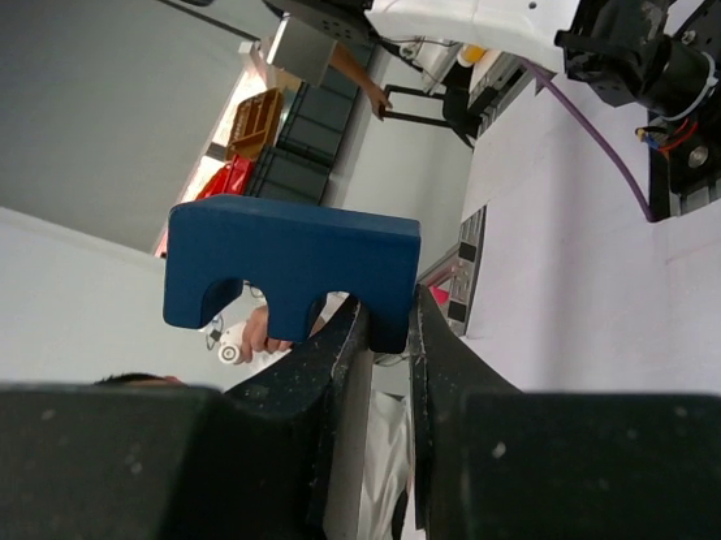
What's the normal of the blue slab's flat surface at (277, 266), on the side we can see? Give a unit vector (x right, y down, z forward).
x=-0.10, y=0.30, z=-0.95
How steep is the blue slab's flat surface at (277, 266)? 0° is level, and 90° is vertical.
81 degrees
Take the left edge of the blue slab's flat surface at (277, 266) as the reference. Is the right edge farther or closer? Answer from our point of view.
closer
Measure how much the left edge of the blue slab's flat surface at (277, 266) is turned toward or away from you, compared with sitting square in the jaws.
1 degree toward me
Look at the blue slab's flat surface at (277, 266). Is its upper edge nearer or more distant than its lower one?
nearer
